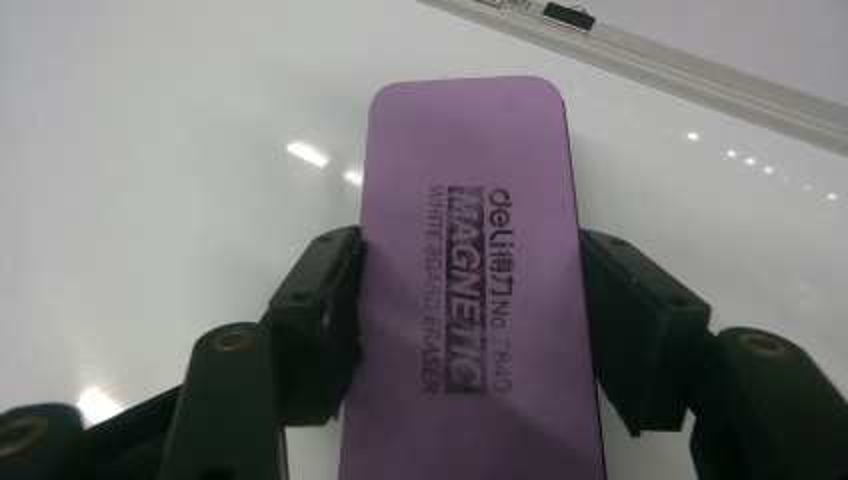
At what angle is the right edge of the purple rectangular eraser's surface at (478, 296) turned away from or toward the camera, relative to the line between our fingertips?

6 deg toward

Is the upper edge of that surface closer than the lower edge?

no

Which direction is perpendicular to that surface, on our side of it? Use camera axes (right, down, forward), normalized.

x=-0.10, y=-0.31, z=-0.94

